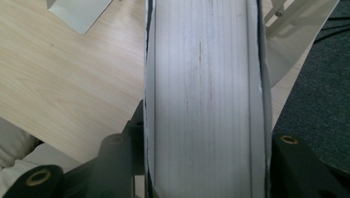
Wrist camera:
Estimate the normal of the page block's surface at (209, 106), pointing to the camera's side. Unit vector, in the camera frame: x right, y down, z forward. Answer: x=-0.07, y=-0.05, z=-1.00
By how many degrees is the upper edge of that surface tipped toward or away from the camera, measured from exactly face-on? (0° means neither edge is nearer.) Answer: away from the camera by 1°
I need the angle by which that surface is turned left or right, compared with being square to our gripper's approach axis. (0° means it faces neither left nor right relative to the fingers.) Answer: left by 5°
